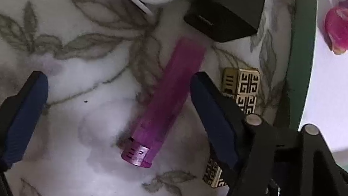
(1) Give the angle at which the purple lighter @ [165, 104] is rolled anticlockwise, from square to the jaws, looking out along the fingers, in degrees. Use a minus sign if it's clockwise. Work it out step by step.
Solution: Ends: upper [193, 40]; lower [133, 164]
Axis, lower to upper (right, down, forward): (0.41, -0.91, 0.00)
Fingers: (-0.23, -0.59, 0.78)
Result: -29
